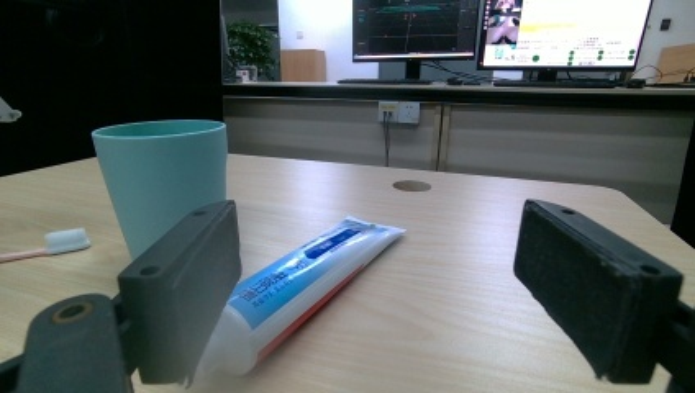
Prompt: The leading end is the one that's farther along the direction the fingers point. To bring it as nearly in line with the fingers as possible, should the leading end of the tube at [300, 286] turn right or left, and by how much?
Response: turn it 27° left

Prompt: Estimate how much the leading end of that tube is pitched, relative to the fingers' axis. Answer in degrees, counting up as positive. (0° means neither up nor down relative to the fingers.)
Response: -3

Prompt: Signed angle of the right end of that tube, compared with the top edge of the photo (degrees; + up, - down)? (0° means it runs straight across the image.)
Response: 38

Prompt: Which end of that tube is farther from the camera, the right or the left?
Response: the right end

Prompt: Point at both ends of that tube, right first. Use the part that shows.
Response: [391, 214] and [193, 371]

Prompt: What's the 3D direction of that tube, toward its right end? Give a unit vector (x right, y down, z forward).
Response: (0.45, -0.23, 0.86)

